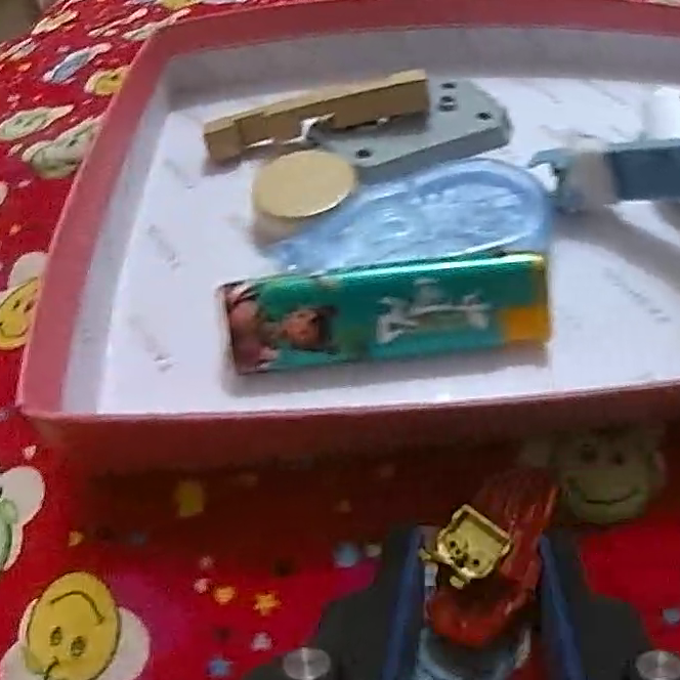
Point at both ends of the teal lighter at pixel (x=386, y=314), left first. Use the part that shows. (x=224, y=332) and (x=549, y=299)
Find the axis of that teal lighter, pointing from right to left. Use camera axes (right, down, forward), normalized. (-0.99, 0.10, 0.05)
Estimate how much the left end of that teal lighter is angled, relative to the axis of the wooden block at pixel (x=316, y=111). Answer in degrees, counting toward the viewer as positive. 7
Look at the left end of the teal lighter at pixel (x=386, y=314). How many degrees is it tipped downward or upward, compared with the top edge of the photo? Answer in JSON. {"direction": "down", "degrees": 6}
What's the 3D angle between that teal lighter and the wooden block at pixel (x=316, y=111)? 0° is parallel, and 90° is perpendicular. 8°
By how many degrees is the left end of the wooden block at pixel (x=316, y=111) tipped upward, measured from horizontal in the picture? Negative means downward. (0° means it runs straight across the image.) -12
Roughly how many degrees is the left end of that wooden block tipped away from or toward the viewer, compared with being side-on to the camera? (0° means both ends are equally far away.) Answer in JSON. {"direction": "away", "degrees": 9}
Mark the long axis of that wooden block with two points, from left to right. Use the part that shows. (x=204, y=139) and (x=429, y=90)
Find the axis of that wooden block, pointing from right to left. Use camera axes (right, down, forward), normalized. (-0.97, 0.18, 0.17)
